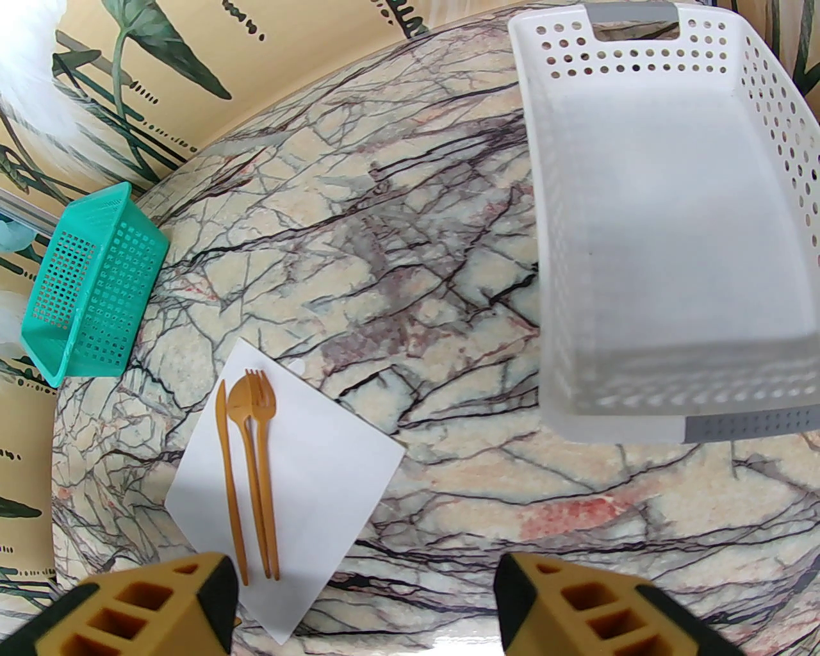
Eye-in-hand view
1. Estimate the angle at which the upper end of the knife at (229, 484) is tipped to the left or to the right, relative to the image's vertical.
left by 8 degrees
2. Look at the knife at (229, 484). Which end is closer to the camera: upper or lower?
lower
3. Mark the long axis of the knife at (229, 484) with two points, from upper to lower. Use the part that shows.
(218, 380) and (247, 585)
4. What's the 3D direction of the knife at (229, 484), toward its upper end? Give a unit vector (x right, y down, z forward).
x=-0.24, y=-0.87, z=0.43
